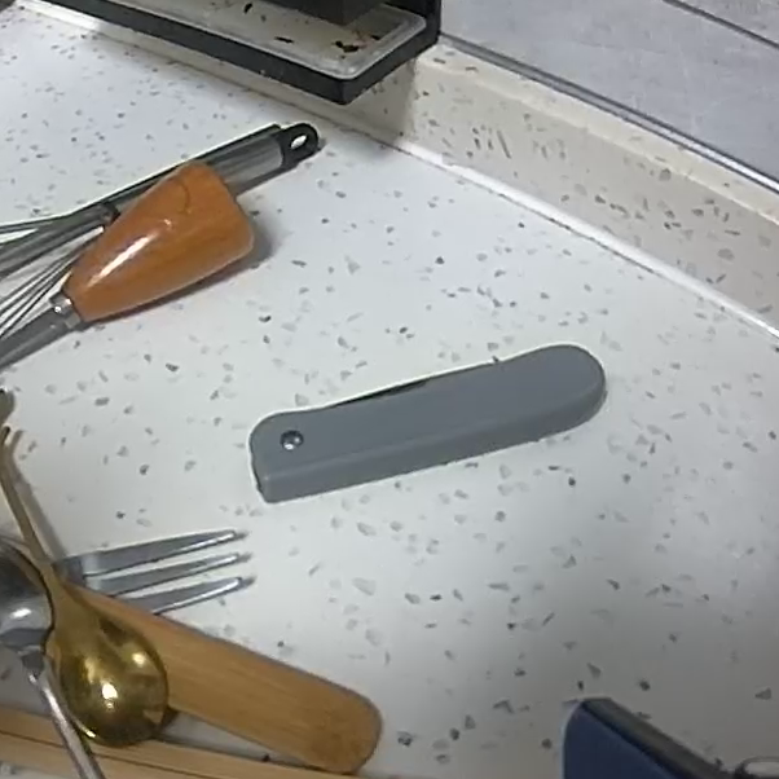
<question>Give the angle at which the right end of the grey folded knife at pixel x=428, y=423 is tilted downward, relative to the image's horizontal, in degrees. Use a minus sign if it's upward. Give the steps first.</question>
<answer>Ends: right x=606, y=376; left x=251, y=470
Result: -15</answer>
